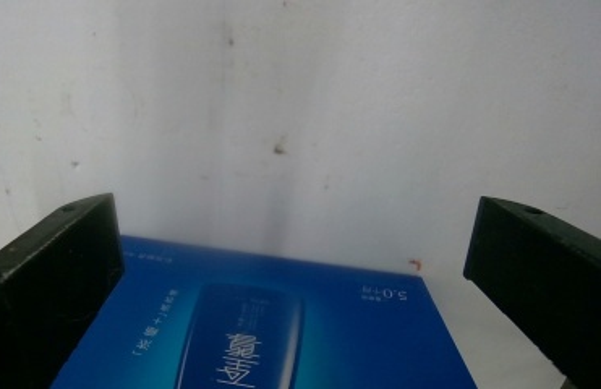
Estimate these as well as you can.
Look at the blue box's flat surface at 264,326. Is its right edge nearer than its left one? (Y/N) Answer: N
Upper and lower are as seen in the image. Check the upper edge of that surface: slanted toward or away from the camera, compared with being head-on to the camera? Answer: away
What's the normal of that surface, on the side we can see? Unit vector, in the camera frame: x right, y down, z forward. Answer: [0.13, -0.92, -0.38]
